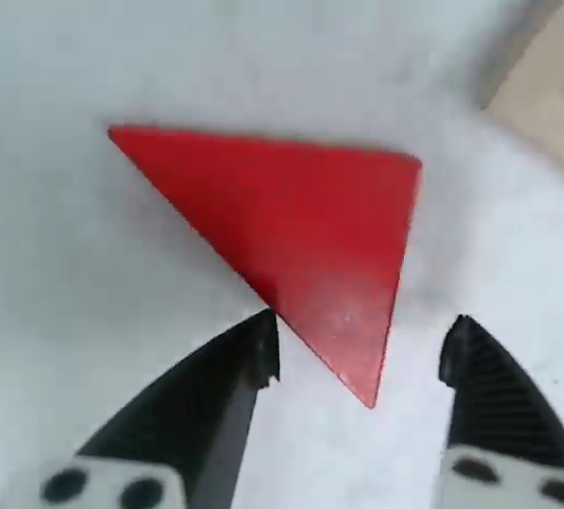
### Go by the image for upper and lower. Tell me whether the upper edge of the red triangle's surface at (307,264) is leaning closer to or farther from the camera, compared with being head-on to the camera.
closer

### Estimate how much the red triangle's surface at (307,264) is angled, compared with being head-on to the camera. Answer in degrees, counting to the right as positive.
-6

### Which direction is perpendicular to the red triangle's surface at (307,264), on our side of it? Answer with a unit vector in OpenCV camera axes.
x=-0.14, y=0.38, z=-0.91

